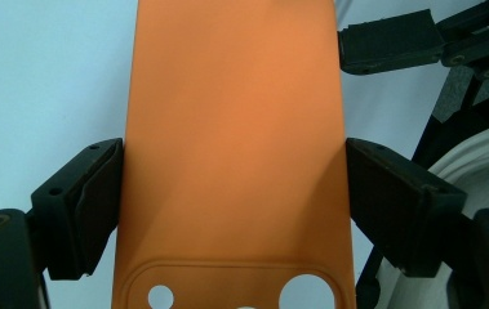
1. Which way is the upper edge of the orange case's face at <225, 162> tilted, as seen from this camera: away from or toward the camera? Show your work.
Normal (right, down, forward): x=0.10, y=-0.19, z=-0.98
Result: Away from the camera.
